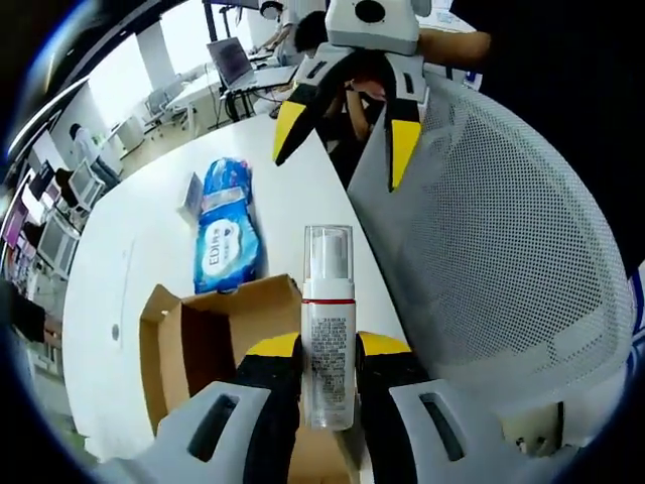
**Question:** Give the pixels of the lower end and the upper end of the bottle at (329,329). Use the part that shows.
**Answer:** (330,430) and (328,226)

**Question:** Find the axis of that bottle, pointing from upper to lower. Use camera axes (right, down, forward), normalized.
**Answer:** (-0.01, 0.95, -0.32)

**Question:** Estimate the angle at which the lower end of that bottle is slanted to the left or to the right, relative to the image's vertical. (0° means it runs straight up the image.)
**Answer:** 0°

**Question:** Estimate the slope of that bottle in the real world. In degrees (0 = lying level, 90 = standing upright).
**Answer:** 13°

